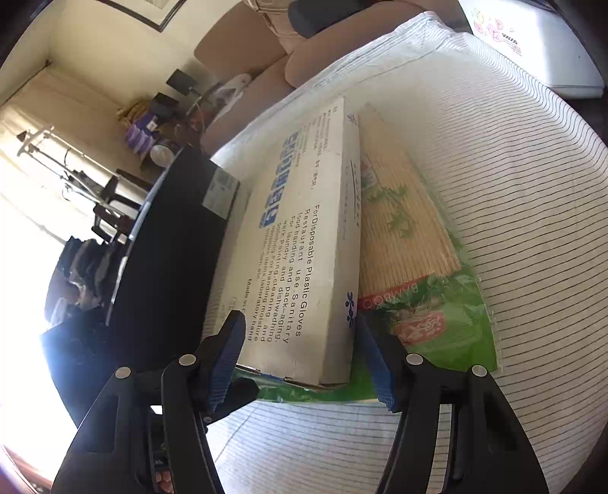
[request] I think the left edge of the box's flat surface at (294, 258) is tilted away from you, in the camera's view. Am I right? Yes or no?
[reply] Yes.
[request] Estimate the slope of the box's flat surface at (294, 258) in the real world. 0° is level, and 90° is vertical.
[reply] 4°.
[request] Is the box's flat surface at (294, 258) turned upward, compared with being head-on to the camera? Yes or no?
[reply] Yes.
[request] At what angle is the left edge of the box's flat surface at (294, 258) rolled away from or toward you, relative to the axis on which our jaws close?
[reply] Away by 43°.
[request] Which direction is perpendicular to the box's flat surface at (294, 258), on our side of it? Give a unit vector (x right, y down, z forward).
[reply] x=-0.66, y=-0.42, z=-0.62
